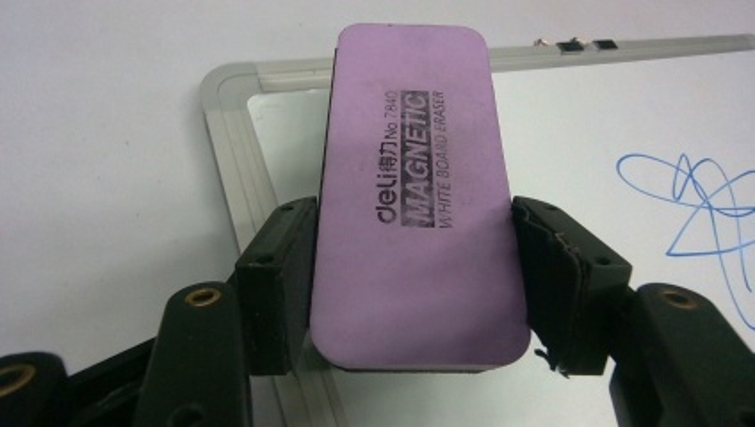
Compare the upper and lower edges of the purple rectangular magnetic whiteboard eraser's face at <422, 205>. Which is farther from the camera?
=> the upper edge
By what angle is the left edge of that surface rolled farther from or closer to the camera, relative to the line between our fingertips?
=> 3° closer to the camera
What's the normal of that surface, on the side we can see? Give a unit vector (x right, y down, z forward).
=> (0.06, -0.42, -0.91)
